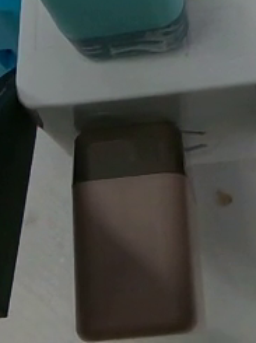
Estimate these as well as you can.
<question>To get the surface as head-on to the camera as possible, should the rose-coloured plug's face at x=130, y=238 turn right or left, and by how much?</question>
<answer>turn it right by 7 degrees</answer>
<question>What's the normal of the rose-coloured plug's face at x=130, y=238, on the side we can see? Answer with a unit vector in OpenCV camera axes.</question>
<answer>[-0.13, -0.16, -0.98]</answer>
